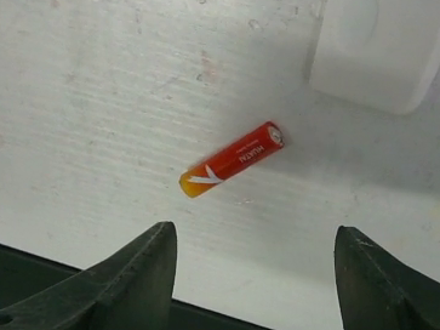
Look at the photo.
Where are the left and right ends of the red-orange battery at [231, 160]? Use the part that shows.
[182, 188] and [281, 132]
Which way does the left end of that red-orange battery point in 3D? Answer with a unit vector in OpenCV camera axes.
x=-0.75, y=0.43, z=0.50
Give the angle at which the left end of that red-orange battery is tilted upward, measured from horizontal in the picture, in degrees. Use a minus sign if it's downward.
-30
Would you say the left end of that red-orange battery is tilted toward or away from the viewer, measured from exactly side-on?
Away
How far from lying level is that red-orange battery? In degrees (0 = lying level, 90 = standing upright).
4 degrees
